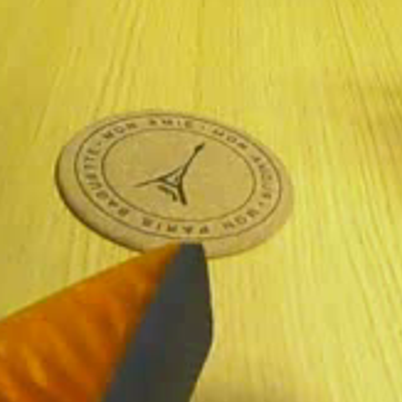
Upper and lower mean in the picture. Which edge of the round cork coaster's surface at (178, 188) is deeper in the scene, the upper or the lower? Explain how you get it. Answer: Normal (right, down, forward): [0.12, -0.70, -0.70]
Result: upper
